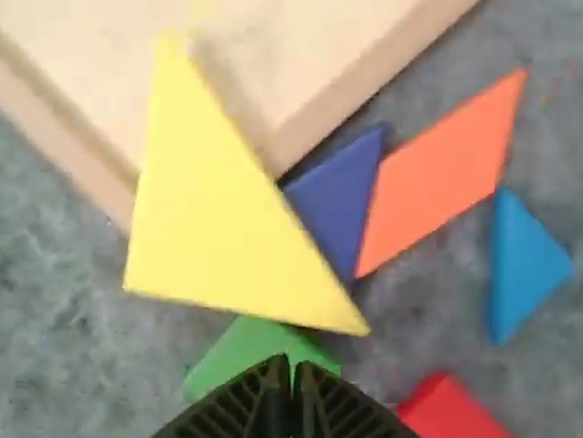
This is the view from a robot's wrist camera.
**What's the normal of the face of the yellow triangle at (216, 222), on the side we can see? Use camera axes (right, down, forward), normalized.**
[0.08, 0.08, -0.99]

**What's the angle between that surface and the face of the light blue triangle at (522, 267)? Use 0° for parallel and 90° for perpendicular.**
3°.

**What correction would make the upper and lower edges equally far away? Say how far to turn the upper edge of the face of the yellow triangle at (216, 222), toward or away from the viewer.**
Turn it 5° away from the viewer.

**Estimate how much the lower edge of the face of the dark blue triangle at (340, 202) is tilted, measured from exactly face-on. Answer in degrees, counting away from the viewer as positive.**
3

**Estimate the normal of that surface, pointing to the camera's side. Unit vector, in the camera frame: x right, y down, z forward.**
[0.02, 0.09, -1.00]

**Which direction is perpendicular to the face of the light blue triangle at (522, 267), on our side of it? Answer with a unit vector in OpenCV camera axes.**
[0.04, 0.11, -0.99]

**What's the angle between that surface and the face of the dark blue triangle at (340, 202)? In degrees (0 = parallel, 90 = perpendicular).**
2°.

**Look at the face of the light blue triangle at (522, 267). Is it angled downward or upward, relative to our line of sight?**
Down.

